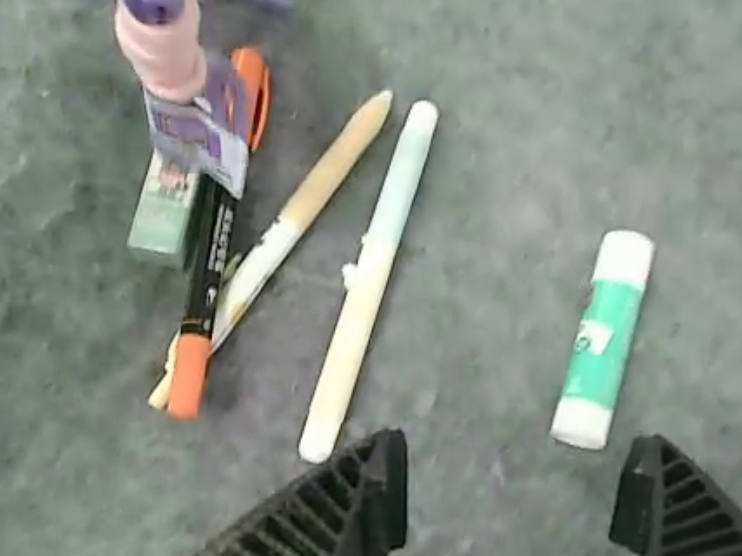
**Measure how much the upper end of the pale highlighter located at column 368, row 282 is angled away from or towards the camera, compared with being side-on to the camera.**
22° away.

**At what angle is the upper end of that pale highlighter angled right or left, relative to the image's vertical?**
18° right.

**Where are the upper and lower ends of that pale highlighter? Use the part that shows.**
column 426, row 101 and column 310, row 461

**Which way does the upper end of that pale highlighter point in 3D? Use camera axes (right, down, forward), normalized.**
(0.29, -0.89, 0.35)

